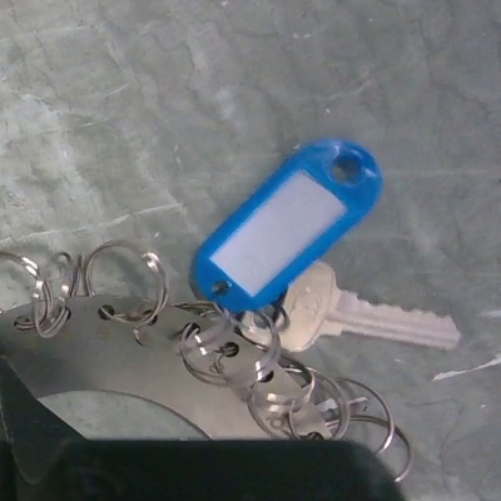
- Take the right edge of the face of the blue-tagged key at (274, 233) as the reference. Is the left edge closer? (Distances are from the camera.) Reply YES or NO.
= YES
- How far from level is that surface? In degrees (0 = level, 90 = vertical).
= 4 deg
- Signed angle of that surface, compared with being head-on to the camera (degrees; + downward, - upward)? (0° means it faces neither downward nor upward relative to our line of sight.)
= 3
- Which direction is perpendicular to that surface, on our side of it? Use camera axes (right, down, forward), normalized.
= (0.28, 0.08, -0.96)
